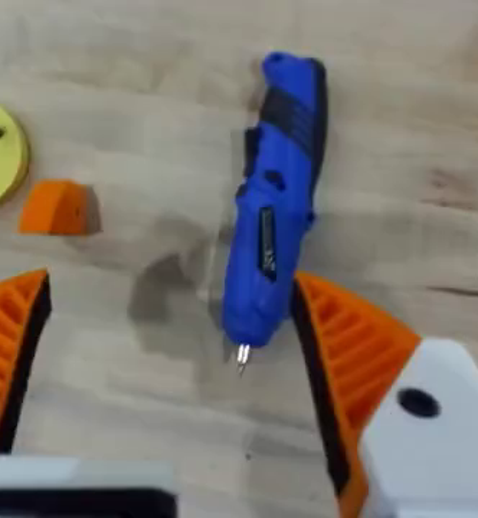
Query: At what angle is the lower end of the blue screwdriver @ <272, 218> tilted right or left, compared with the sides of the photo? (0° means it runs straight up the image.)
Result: Left by 12°.
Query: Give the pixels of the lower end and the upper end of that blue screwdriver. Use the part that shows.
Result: <238, 372> and <307, 55>
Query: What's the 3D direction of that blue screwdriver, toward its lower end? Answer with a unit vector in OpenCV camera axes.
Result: x=-0.21, y=0.98, z=-0.06
